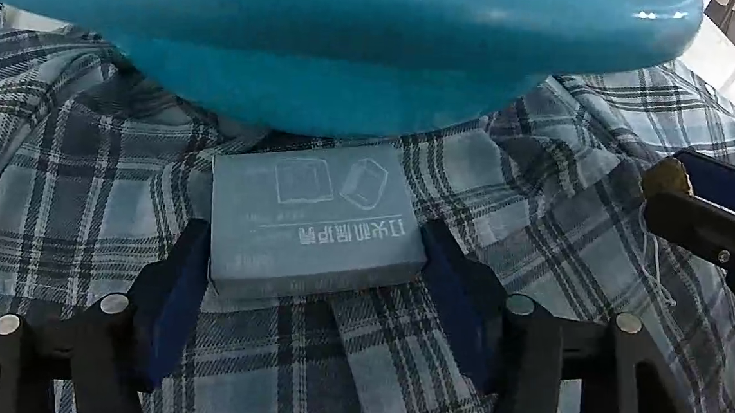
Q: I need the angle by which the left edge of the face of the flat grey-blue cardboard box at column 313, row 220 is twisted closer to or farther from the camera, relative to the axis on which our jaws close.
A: 2 degrees closer
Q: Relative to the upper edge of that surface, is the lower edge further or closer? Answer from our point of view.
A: closer
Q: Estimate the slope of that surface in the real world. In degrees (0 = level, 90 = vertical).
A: 1 degree
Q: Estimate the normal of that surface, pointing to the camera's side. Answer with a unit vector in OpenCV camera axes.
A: (0.16, -0.45, -0.88)
